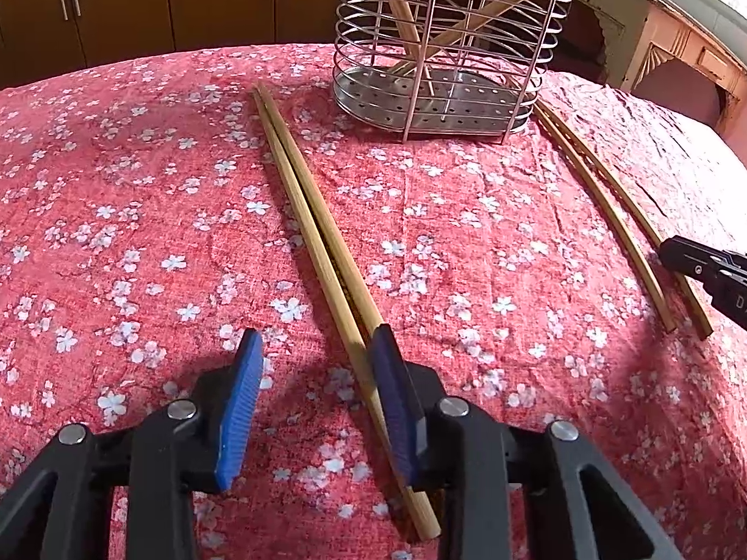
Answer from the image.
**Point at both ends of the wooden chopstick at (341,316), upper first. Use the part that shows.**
(256,88) and (426,540)

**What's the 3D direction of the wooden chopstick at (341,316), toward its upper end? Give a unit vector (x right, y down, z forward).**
[-0.37, -0.81, 0.46]

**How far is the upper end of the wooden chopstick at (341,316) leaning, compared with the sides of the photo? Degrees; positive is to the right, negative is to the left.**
-21

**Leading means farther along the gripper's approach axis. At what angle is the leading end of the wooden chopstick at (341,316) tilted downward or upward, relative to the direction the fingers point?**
37 deg upward.

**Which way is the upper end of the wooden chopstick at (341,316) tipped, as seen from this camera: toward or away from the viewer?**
Away from the viewer.

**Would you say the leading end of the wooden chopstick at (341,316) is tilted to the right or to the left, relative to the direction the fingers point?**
To the left.

